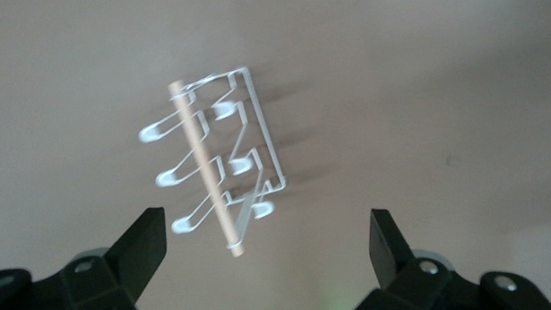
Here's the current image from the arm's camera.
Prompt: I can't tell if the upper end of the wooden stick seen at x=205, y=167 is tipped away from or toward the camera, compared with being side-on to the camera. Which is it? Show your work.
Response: Ends: upper x=173, y=82; lower x=239, y=255
Axis, lower to upper (right, down, forward): (-0.32, -0.91, -0.28)
Result: Toward.

